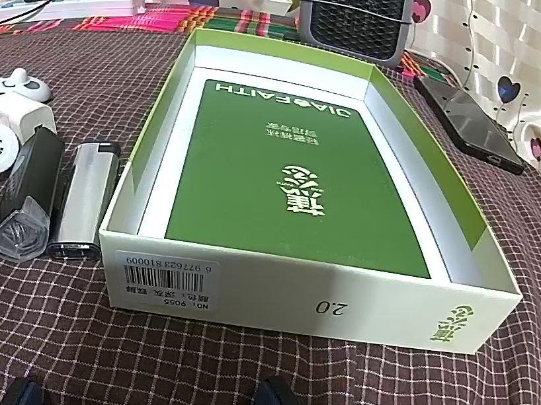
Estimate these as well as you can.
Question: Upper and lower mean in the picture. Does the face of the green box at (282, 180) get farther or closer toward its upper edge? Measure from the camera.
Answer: farther

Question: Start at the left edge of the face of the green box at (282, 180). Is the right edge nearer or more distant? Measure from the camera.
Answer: more distant

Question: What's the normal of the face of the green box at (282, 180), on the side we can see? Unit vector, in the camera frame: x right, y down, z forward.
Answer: [0.21, -0.78, -0.59]

